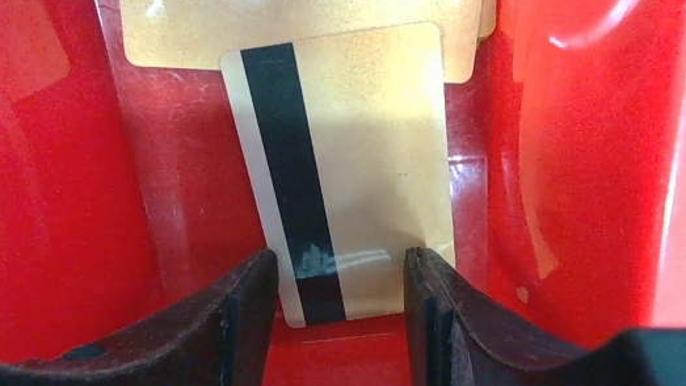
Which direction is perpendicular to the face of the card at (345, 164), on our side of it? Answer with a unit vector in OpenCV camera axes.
[0.01, 0.36, -0.93]
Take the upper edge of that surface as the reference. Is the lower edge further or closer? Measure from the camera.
Further
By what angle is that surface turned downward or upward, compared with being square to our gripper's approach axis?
28 deg up
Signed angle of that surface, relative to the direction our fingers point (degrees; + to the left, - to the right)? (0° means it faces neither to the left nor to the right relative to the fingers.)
-2
